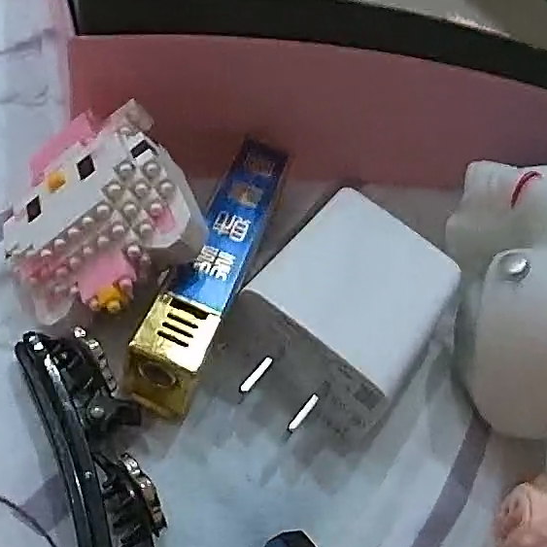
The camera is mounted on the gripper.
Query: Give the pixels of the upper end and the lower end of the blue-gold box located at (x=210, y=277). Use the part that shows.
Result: (x=272, y=147) and (x=143, y=405)
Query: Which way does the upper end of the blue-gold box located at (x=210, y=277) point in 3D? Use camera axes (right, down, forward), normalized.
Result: x=0.29, y=-0.67, z=0.68
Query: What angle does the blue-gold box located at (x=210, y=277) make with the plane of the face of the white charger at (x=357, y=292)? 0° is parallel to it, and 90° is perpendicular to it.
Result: 1 deg
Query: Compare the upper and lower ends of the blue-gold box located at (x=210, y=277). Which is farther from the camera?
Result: upper
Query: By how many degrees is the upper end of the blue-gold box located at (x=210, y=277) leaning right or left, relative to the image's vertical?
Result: 27 deg right
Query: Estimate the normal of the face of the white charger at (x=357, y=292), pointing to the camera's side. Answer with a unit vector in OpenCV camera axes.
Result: x=0.25, y=-0.64, z=-0.73
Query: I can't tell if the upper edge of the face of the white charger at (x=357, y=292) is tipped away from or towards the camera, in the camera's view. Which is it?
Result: away
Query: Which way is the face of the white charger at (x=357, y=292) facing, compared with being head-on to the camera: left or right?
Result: right
